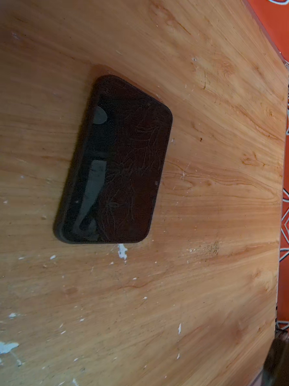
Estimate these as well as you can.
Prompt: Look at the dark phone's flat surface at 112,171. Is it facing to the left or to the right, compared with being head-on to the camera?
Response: Right.

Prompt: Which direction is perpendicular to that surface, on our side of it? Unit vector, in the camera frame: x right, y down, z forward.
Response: (0.56, 0.02, -0.83)

